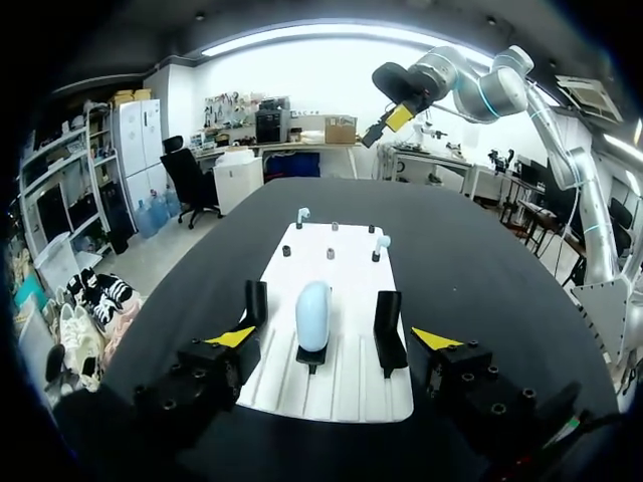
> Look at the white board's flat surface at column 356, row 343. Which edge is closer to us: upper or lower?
lower
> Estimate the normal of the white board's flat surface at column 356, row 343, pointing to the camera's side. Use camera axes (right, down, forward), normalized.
x=-0.01, y=-0.86, z=-0.51
